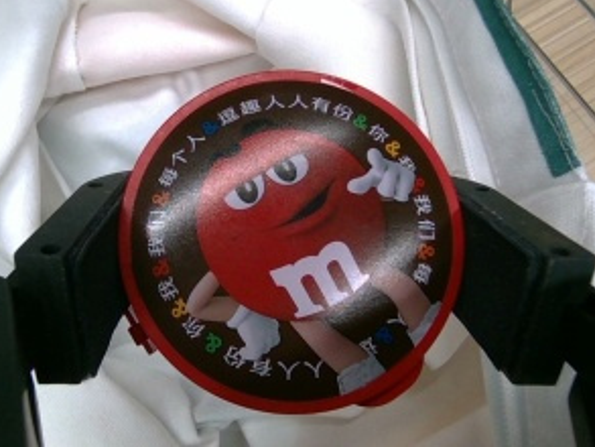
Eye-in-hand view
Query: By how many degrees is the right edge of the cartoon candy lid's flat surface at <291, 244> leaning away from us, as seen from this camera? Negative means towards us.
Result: 4
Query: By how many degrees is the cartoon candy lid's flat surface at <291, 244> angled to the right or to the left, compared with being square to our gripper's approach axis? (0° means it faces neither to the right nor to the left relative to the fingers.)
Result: left by 1°
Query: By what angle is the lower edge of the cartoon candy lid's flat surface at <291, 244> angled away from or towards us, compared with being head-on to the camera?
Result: towards by 1°
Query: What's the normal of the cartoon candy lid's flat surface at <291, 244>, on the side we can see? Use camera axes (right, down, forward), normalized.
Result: [0.09, -0.06, -0.99]
